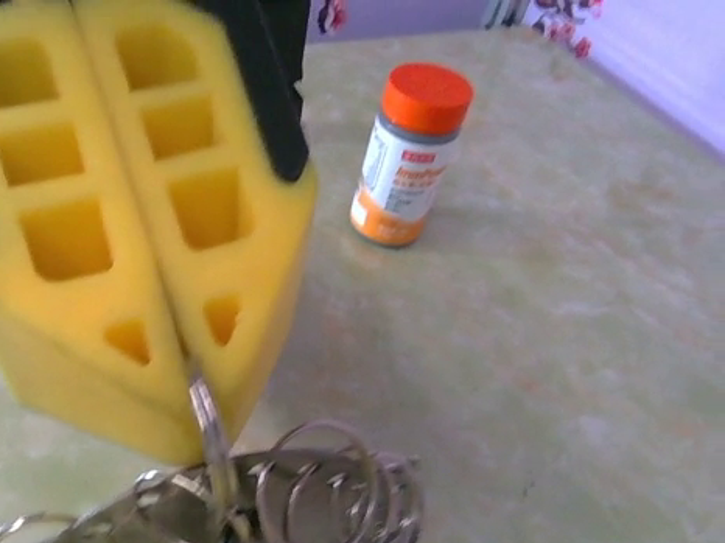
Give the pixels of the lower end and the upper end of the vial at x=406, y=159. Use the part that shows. x=375, y=243 and x=440, y=66
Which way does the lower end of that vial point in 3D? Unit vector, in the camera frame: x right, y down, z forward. (-0.25, 0.73, 0.63)
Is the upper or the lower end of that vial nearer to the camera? Upper
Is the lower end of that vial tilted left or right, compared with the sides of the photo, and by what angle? Left by 20°
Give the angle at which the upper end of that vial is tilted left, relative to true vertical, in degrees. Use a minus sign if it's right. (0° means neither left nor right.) -2
